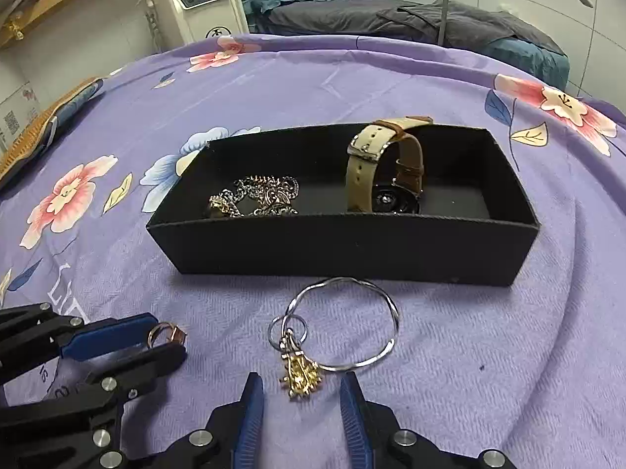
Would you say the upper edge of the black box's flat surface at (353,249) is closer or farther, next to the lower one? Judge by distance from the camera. Closer.
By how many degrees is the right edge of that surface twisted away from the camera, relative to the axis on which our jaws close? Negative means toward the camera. -12
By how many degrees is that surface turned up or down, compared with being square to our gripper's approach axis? Down by 43°.
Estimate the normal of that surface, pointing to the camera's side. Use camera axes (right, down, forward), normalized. [-0.17, 0.69, -0.70]
